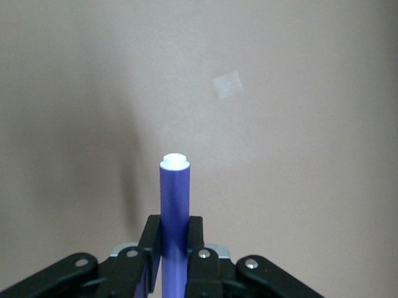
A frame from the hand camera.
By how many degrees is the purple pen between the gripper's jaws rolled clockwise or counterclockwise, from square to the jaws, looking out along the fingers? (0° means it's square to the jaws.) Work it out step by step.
Ends: lower x=174, y=297; upper x=174, y=153
Axis, upper to lower (right, down, forward): (-0.03, 0.96, 0.29)
Fingers: (-0.02, -0.16, 0.99)
Result: Clockwise by 2°
